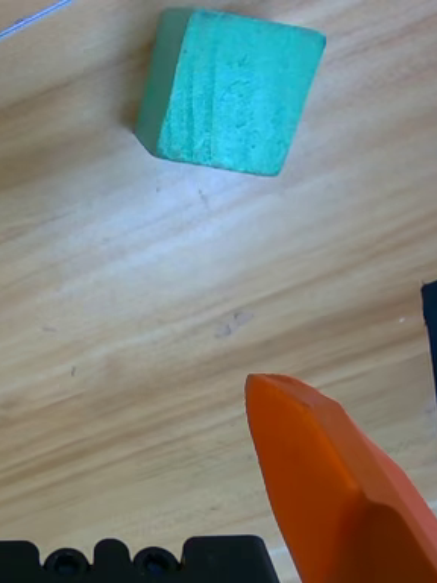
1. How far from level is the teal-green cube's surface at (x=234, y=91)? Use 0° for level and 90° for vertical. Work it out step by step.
Normal (right, down, forward): (0.24, 0.40, -0.89)
Up: (0.27, 0.40, -0.87)
Result: 2 degrees
